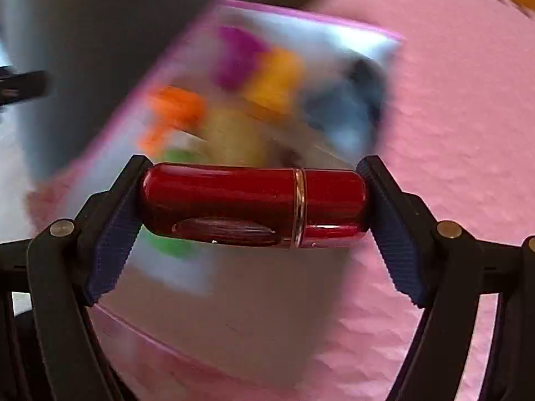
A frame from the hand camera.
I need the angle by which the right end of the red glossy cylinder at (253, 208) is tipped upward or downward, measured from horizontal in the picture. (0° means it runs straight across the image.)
1 degree downward.

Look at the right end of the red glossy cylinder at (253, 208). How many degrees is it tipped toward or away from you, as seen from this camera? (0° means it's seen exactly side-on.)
3 degrees toward me.

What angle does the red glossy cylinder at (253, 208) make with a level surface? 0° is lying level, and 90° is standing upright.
1 degree.

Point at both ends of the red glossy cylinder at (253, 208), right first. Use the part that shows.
(367, 205) and (139, 200)

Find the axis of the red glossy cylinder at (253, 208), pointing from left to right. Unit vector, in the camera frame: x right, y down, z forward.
[1.00, 0.02, -0.01]

